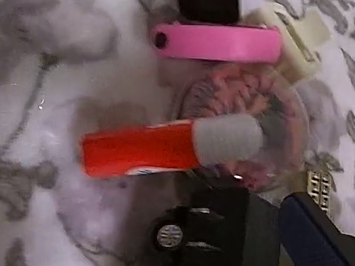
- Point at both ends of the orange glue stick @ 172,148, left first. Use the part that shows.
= 82,160 and 262,133
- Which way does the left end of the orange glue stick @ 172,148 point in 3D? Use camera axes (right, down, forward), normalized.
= (-0.97, 0.15, 0.19)
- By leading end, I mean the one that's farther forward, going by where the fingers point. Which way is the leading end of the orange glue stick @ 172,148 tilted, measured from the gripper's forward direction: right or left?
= Left.
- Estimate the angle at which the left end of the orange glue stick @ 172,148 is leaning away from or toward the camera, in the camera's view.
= 13° away from the camera.
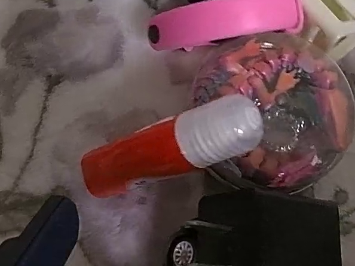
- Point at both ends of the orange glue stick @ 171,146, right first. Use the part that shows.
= 260,112 and 83,179
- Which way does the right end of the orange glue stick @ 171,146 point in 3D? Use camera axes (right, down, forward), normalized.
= (0.82, -0.33, -0.47)
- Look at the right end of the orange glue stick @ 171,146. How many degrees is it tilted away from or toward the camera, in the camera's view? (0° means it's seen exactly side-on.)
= 32° toward the camera.
